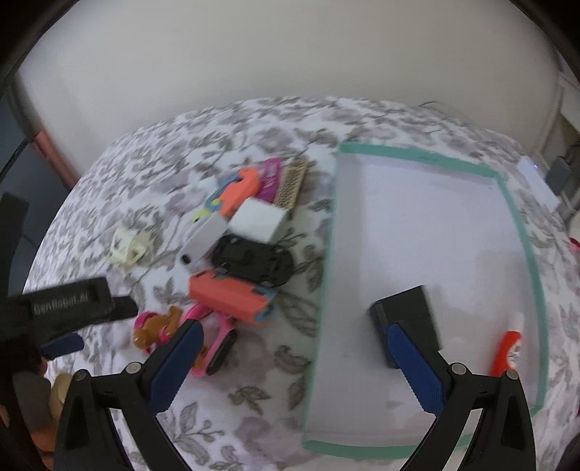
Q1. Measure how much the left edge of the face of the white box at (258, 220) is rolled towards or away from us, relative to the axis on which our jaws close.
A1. Towards by 1°.

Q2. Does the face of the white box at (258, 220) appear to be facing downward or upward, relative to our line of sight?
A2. Up.

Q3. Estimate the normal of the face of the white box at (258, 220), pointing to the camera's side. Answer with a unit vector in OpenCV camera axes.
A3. (0.00, -0.50, -0.87)

